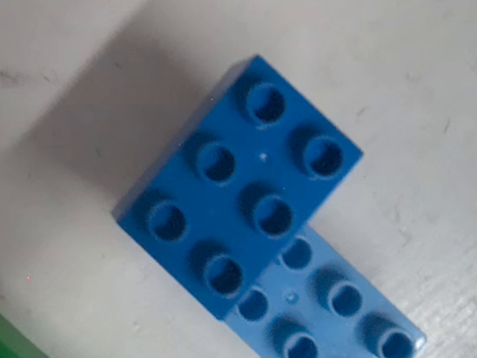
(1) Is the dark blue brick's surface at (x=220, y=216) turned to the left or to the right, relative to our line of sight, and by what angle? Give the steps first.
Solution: Normal (right, down, forward): x=0.27, y=0.04, z=-0.96
Result: 14° to the right.
